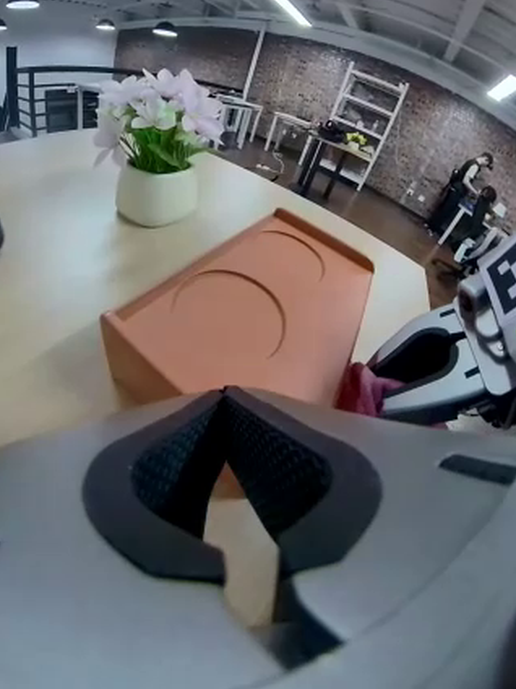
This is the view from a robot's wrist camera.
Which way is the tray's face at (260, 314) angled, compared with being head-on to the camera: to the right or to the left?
right
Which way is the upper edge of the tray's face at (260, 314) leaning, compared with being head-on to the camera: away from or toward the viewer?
away
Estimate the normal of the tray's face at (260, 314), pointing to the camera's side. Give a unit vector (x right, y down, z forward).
(0.35, -0.49, -0.80)
